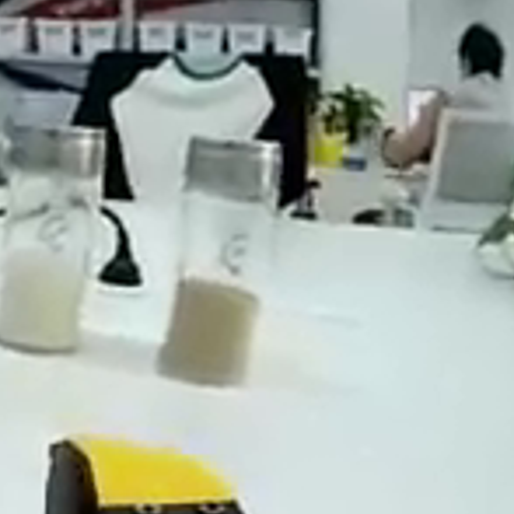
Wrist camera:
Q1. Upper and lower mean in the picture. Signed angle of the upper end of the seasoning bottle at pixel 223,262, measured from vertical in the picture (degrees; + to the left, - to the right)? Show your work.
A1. Ends: upper 232,139; lower 204,383
Result: -7

